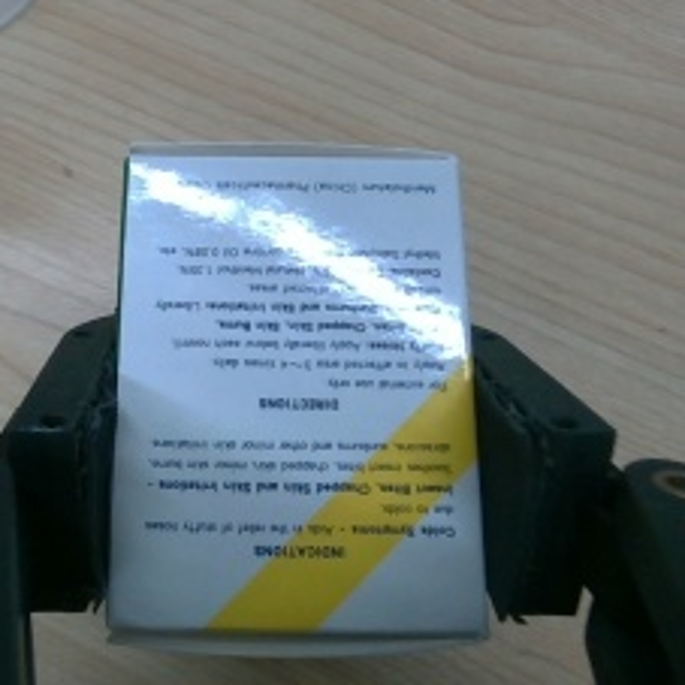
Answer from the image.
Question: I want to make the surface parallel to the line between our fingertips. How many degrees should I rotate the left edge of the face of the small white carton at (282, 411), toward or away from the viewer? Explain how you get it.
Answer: Normal (right, down, forward): (0.16, -0.22, -0.96)
Line between the fingertips: (0.98, 0.00, 0.19)
Result: Turn it 2 deg toward the viewer

